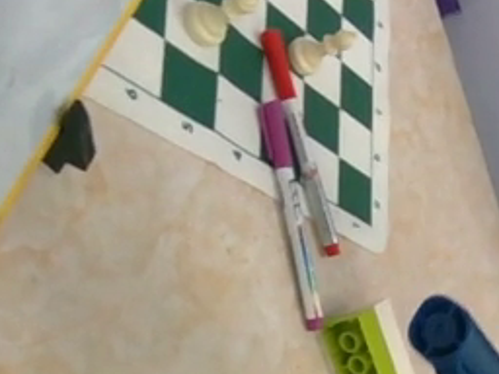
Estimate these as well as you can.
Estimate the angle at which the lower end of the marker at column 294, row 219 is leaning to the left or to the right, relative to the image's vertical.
12 deg right
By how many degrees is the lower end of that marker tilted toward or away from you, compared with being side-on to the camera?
7 deg toward
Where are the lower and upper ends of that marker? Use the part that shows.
column 317, row 330 and column 269, row 102
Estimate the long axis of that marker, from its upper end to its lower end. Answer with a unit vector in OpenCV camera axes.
[0.18, 0.97, -0.16]
